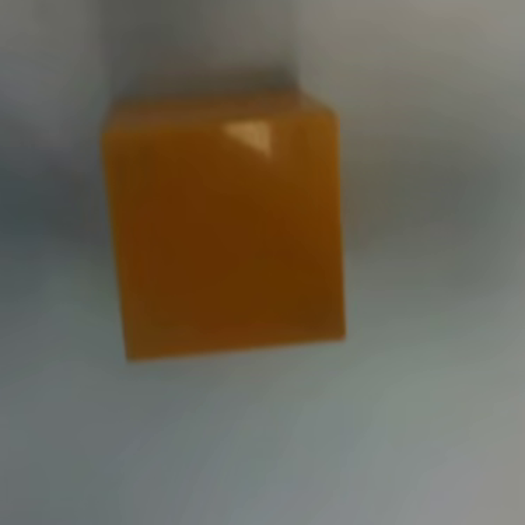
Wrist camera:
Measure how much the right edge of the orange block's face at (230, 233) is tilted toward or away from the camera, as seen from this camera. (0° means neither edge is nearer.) 3 degrees away
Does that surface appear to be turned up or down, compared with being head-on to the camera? down
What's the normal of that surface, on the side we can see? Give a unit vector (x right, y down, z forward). [0.09, 0.25, -0.96]
